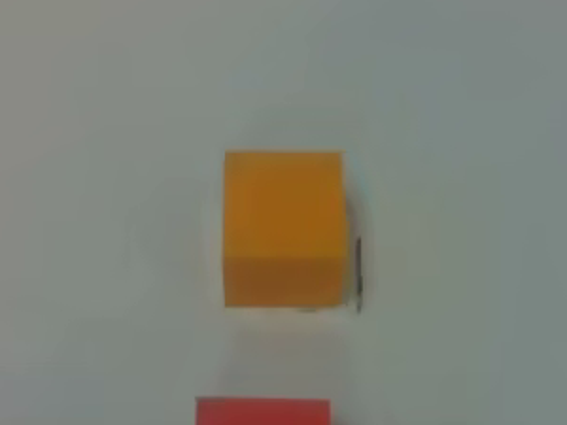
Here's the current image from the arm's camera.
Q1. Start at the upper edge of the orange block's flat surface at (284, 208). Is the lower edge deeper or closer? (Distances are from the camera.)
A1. Closer.

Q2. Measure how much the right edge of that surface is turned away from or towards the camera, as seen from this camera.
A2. 1° away.

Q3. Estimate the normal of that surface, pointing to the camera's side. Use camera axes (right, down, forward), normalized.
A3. x=0.01, y=-0.50, z=-0.87

